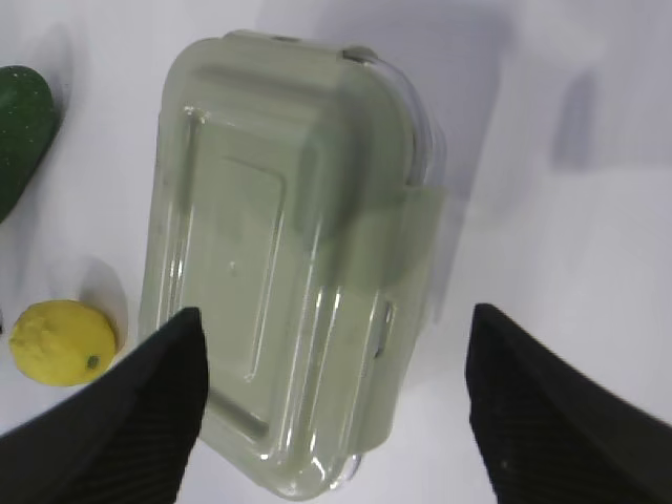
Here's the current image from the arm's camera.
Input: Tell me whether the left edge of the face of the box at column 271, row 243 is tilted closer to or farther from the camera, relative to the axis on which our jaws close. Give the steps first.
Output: Normal (right, down, forward): [-0.57, 0.13, -0.81]
Line between the fingertips: [1.00, -0.01, 0.02]
Result: farther
